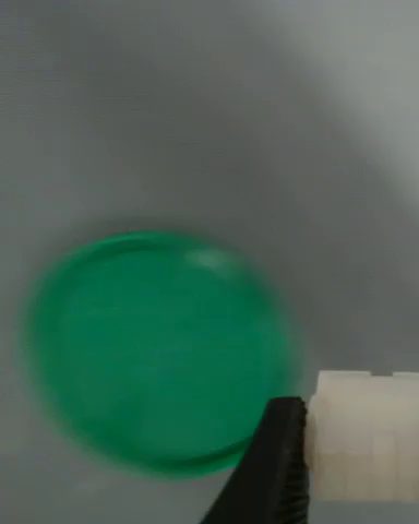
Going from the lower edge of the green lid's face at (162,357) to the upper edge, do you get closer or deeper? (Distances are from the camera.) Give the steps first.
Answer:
Normal (right, down, forward): [-0.20, 0.34, -0.92]
Result: closer
